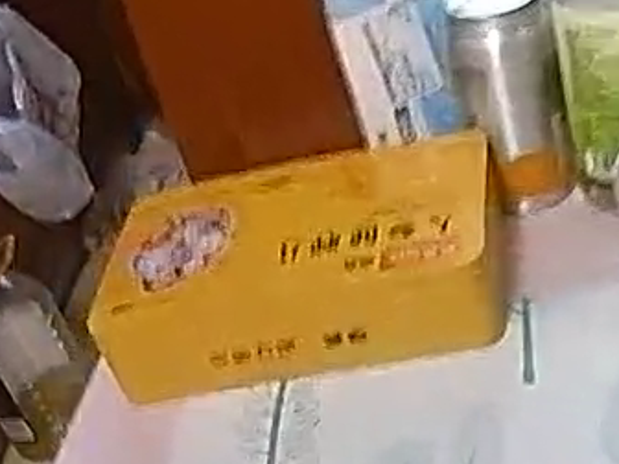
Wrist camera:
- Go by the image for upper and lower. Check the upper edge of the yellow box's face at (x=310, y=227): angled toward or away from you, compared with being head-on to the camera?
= away from me
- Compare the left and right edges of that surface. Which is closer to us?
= the right edge
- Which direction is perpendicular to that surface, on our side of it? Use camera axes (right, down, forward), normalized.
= (-0.29, -0.78, -0.56)
